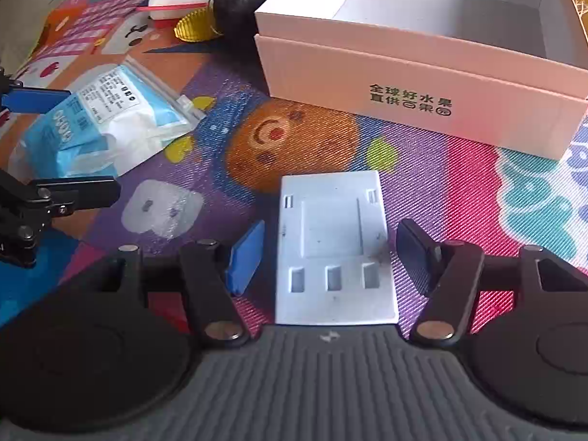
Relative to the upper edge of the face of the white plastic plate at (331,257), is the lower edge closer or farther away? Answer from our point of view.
closer

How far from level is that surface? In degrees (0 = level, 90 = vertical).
1 degree

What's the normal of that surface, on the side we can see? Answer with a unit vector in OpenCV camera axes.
[-0.13, -0.53, -0.84]

